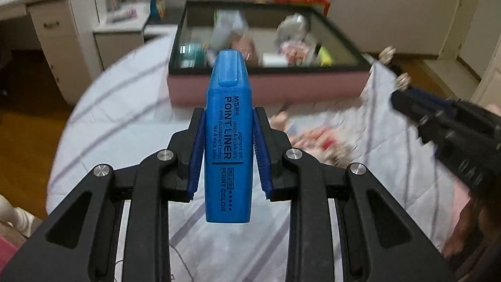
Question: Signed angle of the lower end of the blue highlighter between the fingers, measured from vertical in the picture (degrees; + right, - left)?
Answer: 0

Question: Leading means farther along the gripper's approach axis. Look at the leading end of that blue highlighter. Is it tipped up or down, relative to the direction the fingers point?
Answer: up

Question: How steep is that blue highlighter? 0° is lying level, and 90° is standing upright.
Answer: 26°

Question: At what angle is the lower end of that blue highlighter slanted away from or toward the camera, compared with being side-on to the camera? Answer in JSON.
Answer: {"direction": "toward", "degrees": 11}

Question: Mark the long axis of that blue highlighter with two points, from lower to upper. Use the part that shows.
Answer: (228, 223) and (230, 48)

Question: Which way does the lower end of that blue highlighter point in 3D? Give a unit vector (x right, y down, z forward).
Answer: (0.03, 0.99, -0.14)

